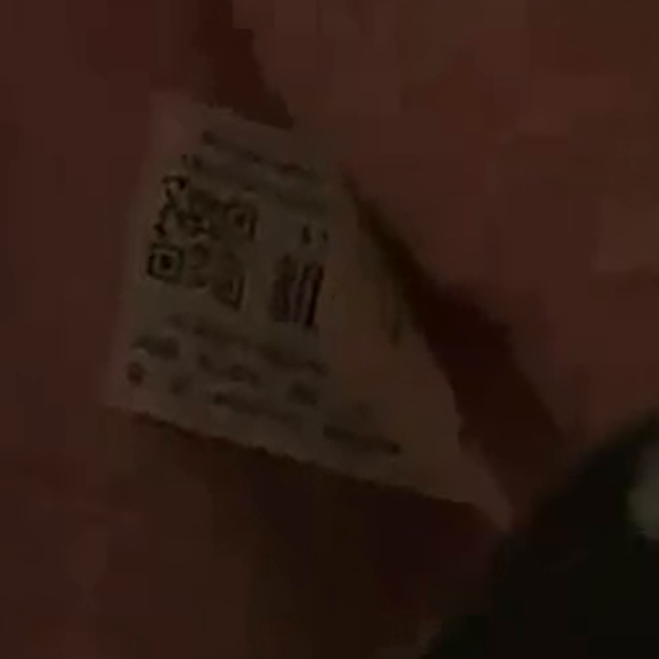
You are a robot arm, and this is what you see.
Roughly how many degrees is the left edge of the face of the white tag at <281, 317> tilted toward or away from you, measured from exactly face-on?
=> toward by 33°
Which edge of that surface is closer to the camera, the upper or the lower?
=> lower
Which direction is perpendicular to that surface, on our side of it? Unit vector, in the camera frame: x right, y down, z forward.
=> x=0.55, y=-0.13, z=-0.83
